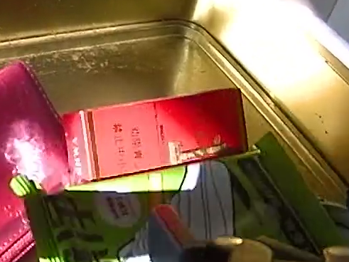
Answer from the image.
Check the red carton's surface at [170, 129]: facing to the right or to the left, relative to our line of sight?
right
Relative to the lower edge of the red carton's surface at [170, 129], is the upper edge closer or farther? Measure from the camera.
farther
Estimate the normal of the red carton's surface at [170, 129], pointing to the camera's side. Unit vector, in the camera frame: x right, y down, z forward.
[0.43, -0.46, -0.78]
